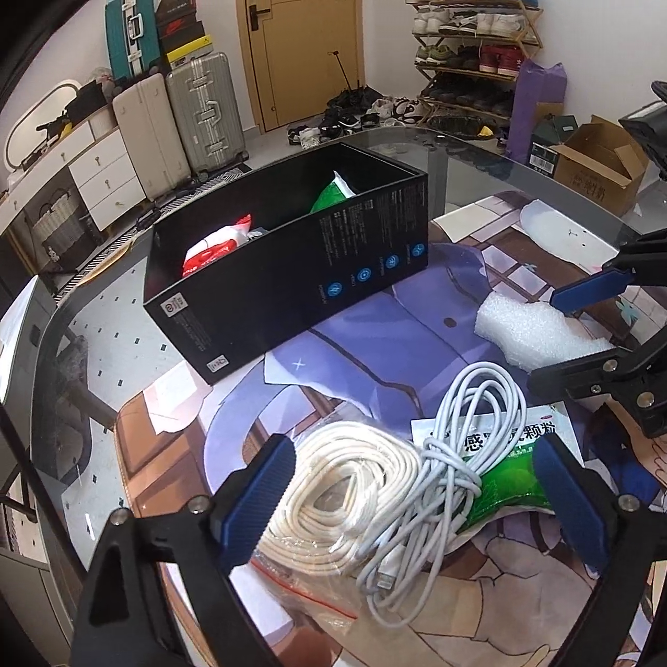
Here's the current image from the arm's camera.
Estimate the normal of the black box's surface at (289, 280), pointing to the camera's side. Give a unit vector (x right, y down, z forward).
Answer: x=0.45, y=0.61, z=-0.65
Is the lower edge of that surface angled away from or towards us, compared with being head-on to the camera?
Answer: away
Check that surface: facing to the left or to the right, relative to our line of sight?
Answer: right
